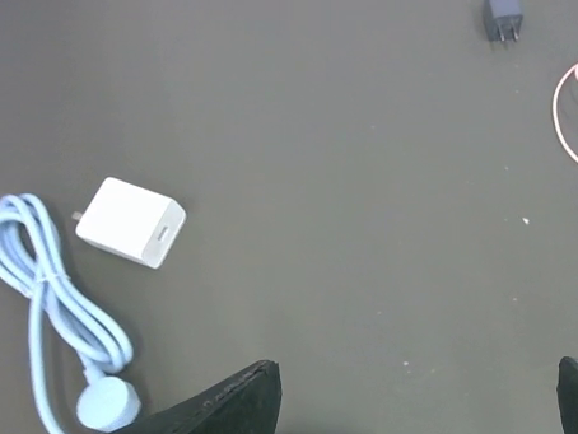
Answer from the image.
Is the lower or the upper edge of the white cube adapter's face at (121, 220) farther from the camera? Upper
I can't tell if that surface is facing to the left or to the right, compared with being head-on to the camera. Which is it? Left
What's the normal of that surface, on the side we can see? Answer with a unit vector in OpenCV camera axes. x=-0.19, y=-0.41, z=-0.89
